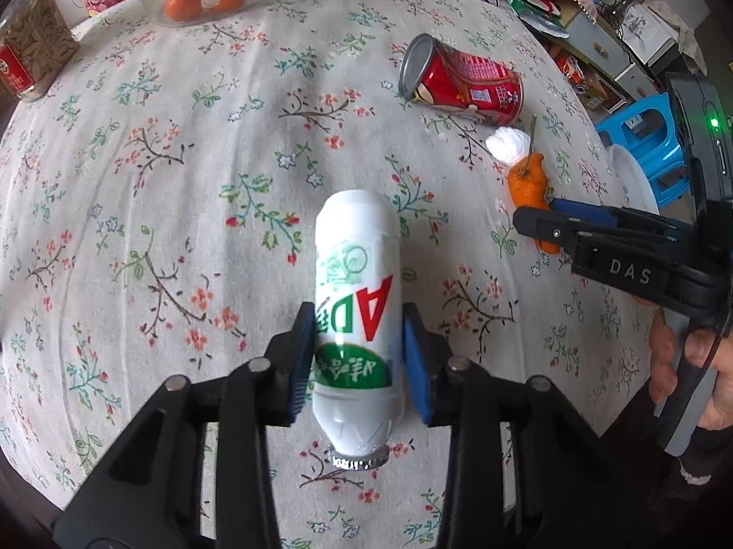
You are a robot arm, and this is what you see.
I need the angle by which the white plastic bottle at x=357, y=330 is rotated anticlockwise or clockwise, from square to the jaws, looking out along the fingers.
0°
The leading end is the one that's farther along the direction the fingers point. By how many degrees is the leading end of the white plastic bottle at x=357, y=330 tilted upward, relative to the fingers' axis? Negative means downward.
57
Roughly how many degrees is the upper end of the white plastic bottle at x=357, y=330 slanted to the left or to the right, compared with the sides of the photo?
0°
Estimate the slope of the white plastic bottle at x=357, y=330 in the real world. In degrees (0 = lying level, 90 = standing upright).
1°
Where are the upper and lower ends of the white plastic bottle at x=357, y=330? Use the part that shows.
x=357, y=189 and x=357, y=469
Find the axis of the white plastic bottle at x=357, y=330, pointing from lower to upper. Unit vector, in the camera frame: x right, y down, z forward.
[-0.01, -0.98, 0.19]
